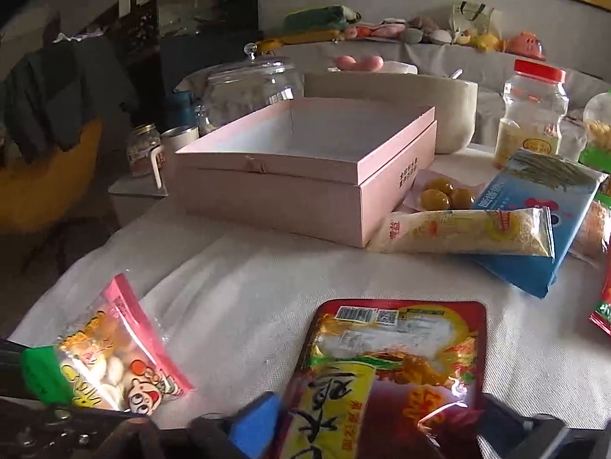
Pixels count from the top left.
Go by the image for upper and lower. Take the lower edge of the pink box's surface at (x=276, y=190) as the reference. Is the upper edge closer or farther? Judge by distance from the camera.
closer

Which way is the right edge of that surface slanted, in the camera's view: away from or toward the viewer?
toward the viewer

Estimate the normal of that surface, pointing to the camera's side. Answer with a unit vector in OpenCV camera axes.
[-0.56, 0.45, -0.70]

